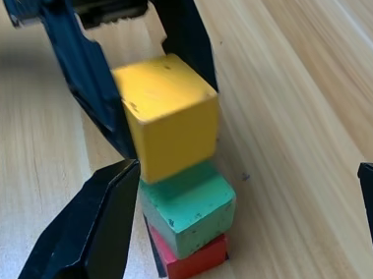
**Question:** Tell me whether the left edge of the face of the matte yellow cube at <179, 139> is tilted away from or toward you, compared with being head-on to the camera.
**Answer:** toward

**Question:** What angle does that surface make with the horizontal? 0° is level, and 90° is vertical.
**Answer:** 82 degrees

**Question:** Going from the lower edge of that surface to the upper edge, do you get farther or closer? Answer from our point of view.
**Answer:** closer

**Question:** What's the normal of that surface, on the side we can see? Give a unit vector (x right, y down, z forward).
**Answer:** (0.55, 0.56, -0.63)

